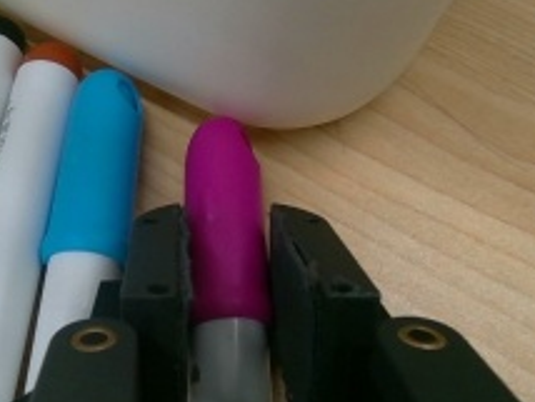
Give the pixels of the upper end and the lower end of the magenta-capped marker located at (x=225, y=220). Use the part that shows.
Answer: (x=216, y=118) and (x=233, y=323)
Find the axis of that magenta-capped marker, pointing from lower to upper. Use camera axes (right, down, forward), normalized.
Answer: [-0.11, -0.79, 0.60]
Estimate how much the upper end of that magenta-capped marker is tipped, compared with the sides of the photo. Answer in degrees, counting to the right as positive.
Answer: -5
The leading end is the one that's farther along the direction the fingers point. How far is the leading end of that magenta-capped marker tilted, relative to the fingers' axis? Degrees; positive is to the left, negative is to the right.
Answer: 1
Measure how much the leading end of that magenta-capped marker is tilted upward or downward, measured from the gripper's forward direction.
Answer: 35 degrees up
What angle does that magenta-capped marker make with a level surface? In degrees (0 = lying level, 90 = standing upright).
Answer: 8 degrees
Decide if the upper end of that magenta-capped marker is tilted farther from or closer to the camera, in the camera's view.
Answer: farther
